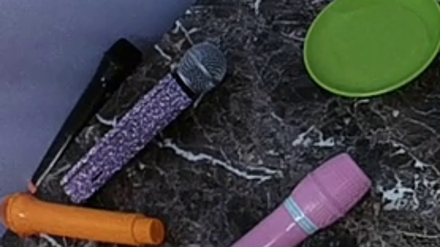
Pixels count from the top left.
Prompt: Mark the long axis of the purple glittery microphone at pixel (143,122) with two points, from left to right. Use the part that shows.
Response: (67,195) and (220,51)

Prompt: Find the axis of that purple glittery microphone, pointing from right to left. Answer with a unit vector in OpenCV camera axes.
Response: [-0.74, 0.67, 0.09]

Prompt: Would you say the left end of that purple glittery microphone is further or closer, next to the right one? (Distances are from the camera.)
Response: further

